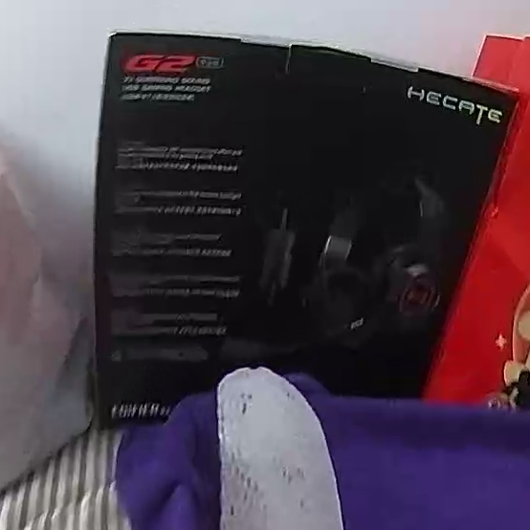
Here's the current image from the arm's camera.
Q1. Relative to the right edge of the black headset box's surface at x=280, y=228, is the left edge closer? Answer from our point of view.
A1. yes

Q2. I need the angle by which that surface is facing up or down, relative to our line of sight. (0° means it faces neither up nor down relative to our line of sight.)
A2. 18° down

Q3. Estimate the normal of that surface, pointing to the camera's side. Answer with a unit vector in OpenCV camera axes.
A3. x=0.15, y=0.36, z=-0.92

